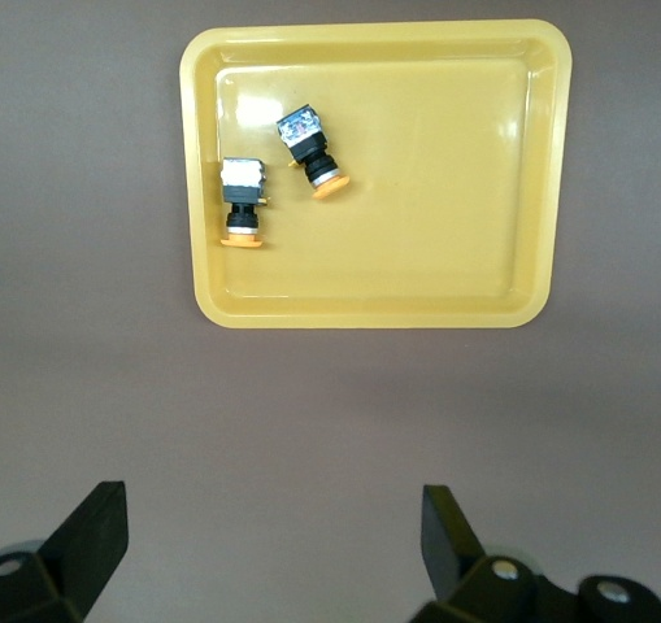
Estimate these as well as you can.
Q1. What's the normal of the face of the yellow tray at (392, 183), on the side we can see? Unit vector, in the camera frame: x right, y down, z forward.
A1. x=-0.01, y=0.24, z=-0.97

